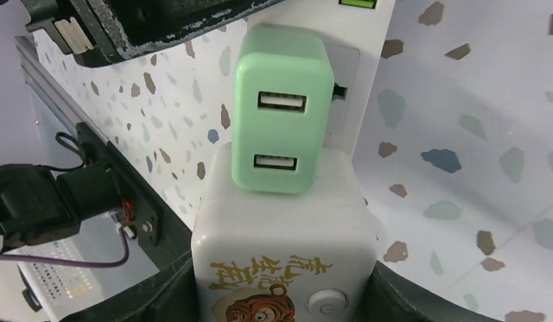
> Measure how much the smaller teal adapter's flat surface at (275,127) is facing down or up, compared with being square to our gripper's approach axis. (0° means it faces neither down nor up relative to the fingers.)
up by 16 degrees
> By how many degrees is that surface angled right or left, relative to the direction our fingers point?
left by 1 degree
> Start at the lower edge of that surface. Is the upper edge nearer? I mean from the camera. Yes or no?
yes
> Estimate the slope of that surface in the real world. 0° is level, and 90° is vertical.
40 degrees
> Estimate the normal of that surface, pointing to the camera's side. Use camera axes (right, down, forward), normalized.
[-0.03, 0.43, -0.90]
